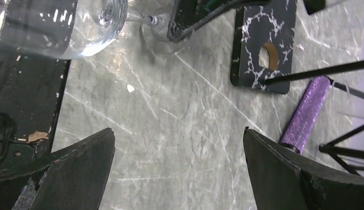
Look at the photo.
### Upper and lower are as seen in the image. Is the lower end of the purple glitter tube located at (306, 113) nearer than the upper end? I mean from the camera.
Yes.

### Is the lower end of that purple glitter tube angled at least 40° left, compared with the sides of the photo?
No.

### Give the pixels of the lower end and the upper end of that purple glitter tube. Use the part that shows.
(289, 149) and (323, 76)

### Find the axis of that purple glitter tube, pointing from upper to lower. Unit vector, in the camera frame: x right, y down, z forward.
(-0.57, 0.74, -0.36)

